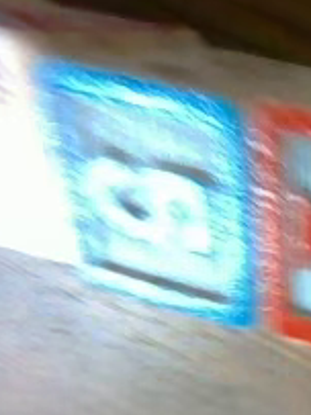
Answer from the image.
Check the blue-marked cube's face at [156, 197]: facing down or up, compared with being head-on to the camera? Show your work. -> Normal (right, down, forward): [-0.70, 0.27, -0.66]
Result: Down
